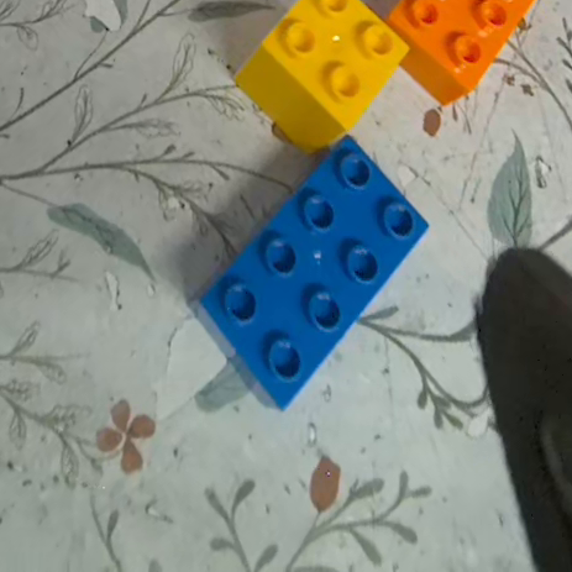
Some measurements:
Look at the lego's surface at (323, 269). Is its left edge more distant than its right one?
No
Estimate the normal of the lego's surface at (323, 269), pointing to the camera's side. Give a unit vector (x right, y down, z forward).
x=0.23, y=-0.06, z=-0.97
